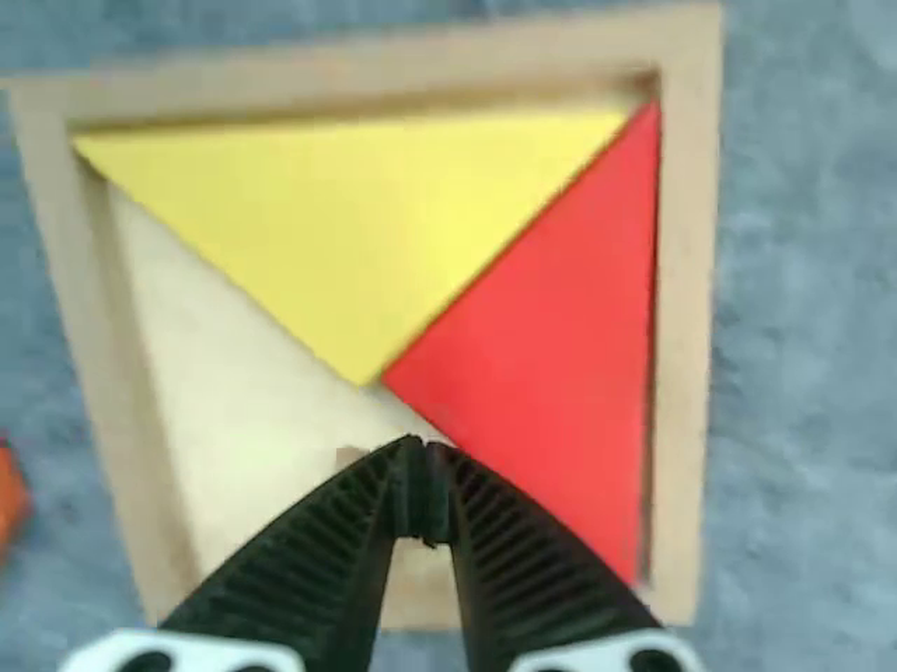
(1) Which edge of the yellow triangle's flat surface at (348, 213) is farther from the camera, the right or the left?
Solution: Left
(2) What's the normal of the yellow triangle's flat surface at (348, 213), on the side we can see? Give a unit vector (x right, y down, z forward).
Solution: [-0.14, 0.26, -0.95]
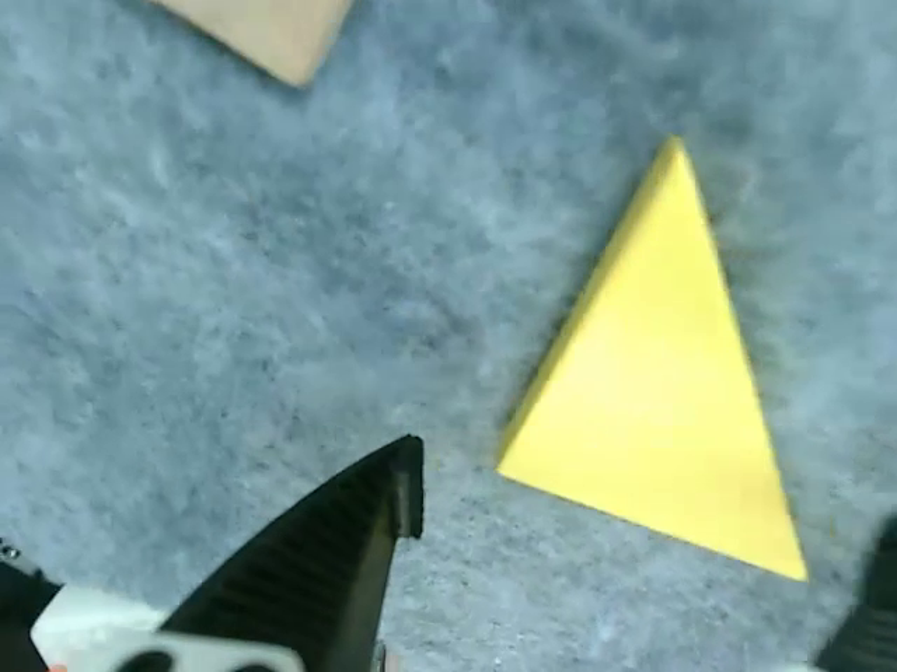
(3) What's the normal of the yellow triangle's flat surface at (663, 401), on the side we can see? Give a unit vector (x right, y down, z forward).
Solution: [-0.19, 0.54, -0.82]
